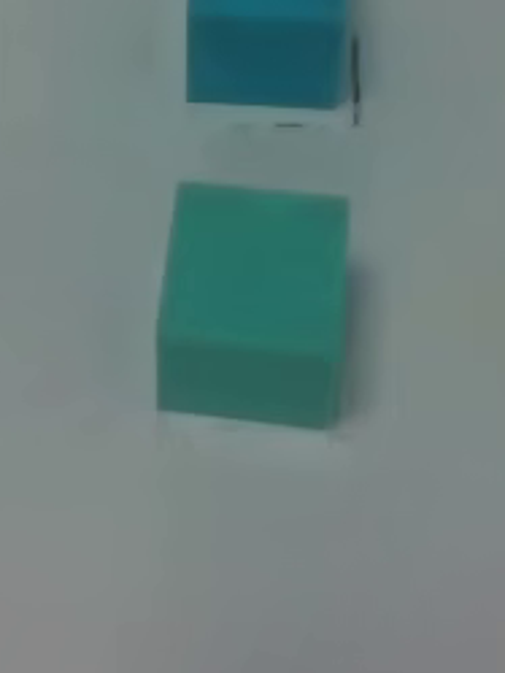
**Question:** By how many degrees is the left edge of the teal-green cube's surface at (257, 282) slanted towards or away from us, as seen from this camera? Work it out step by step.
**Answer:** Normal (right, down, forward): [0.07, -0.40, -0.91]
Result: towards by 5 deg

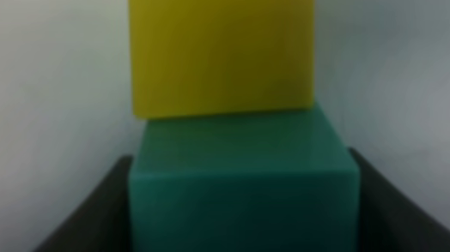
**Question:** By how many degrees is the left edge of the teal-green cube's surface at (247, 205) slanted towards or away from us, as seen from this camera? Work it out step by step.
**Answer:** Normal (right, down, forward): [0.04, 0.33, -0.94]
Result: towards by 5 deg

